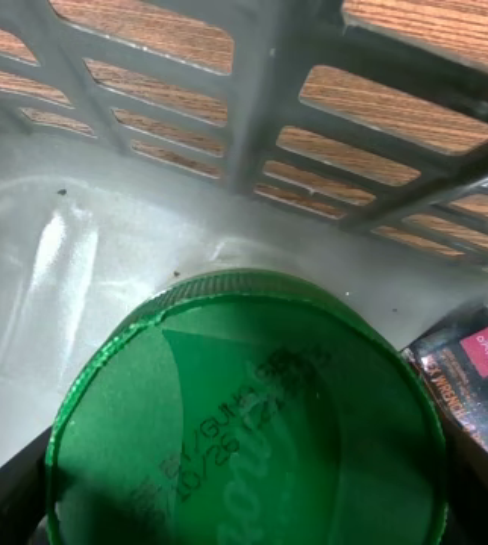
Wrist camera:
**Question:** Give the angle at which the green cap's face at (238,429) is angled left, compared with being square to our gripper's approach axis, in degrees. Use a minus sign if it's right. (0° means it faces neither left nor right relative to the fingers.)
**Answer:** -2

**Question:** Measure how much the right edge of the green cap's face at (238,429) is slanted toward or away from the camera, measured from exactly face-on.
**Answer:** 0°

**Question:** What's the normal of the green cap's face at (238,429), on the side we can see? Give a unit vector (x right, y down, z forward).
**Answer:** [0.01, 0.01, -1.00]

